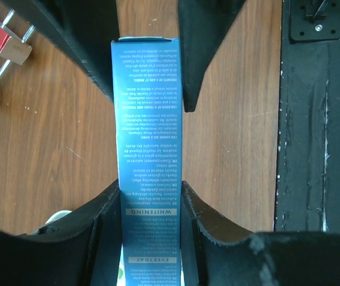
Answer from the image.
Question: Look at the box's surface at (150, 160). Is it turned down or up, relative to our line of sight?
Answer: down

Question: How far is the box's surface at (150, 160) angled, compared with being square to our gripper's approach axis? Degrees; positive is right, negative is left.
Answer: -2

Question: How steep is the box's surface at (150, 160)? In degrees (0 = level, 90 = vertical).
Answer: 21 degrees

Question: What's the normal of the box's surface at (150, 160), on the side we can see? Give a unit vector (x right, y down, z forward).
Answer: (0.00, 0.21, -0.98)

